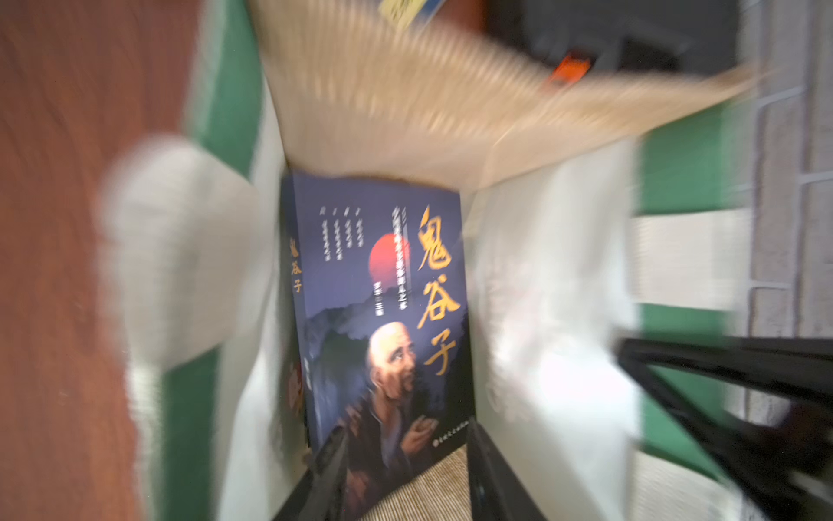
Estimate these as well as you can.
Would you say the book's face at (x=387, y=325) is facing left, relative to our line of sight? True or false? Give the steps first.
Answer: Normal (right, down, forward): [0.66, -0.03, -0.75]
Result: false
